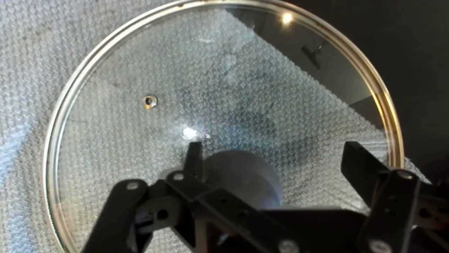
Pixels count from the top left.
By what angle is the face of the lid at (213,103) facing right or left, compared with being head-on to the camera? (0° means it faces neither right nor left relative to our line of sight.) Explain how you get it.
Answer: Normal (right, down, forward): (0.04, 0.11, -0.99)
Result: 0 deg
